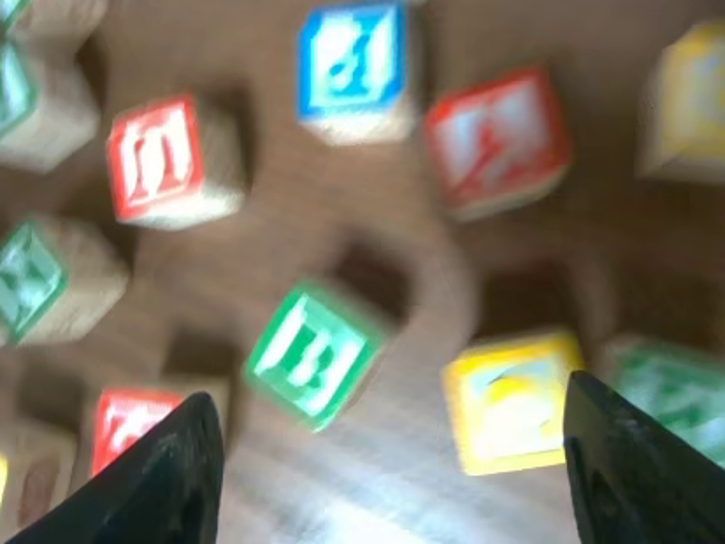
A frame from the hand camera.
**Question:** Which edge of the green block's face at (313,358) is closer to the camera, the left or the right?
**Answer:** Right.

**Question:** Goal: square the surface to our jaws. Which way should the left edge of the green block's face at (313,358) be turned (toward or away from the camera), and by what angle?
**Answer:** Turn it 14 deg toward the camera.

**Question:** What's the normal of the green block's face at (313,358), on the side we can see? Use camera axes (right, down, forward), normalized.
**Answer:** [-0.27, -0.04, -0.96]

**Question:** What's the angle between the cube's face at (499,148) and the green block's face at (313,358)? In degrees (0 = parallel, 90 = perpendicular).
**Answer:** 1 deg.

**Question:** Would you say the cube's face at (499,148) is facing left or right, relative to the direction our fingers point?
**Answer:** Left.

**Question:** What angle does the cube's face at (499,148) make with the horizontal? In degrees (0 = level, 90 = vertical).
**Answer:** 1 deg.

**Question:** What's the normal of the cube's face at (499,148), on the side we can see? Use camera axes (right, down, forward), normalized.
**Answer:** [-0.27, -0.02, -0.96]

